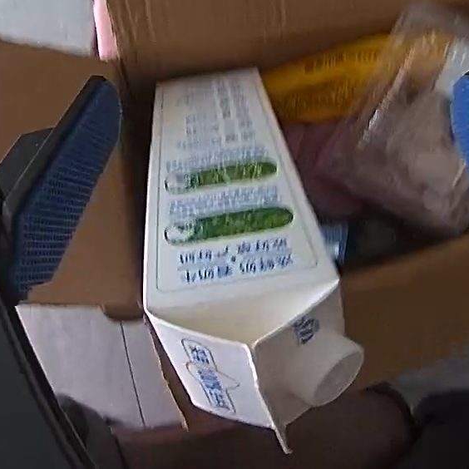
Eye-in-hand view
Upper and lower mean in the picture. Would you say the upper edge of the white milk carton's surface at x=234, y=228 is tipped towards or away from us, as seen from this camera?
away
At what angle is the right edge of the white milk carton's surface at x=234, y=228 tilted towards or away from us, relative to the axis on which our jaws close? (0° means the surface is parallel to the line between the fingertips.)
7° towards
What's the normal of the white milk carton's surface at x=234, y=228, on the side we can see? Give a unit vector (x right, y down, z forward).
[-0.16, -0.72, -0.67]
